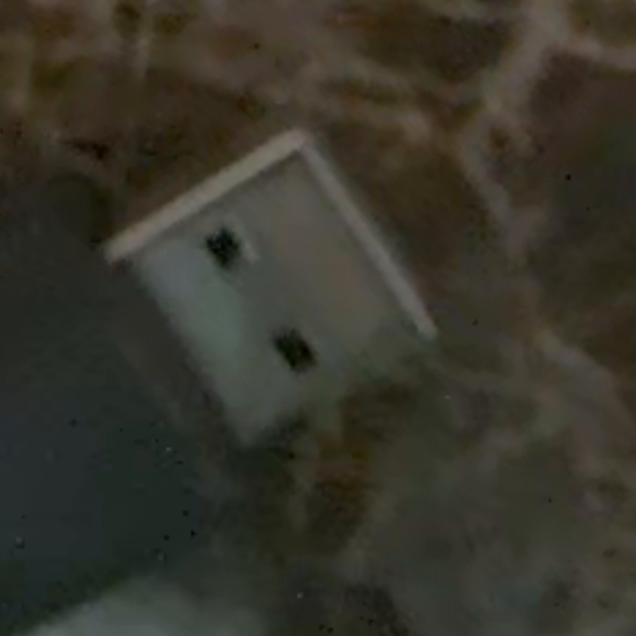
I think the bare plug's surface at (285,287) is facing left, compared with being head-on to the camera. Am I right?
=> No
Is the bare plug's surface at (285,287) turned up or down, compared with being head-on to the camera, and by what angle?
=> 23 degrees down
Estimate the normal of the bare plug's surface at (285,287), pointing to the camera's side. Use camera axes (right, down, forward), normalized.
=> x=0.17, y=0.40, z=-0.90
